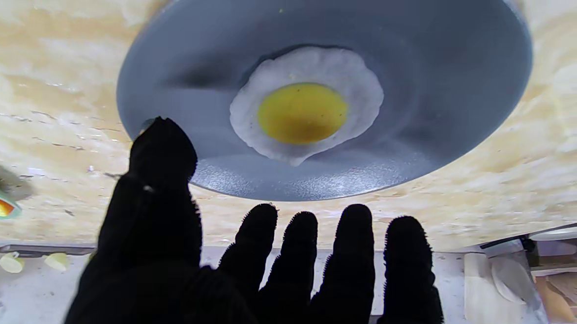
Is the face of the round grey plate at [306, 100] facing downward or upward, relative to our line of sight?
Down.
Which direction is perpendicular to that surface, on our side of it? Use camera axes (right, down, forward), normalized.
x=0.05, y=0.86, z=-0.51
